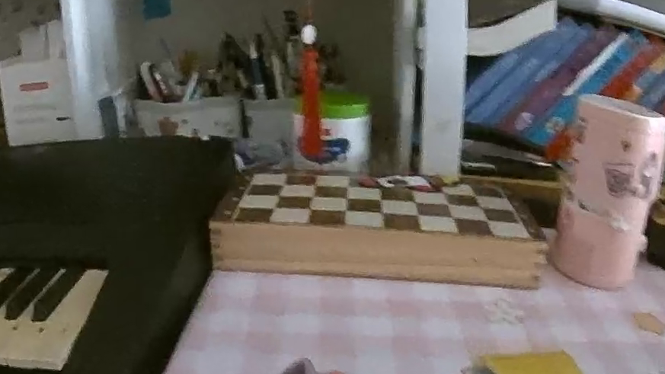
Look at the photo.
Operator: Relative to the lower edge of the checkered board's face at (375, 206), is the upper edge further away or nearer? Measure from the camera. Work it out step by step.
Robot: Normal (right, down, forward): (0.02, -0.94, -0.35)
Result: Further away.
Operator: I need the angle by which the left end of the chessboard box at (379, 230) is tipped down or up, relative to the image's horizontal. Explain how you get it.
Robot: Ends: left (210, 223); right (546, 244)
Result: 4 degrees up.
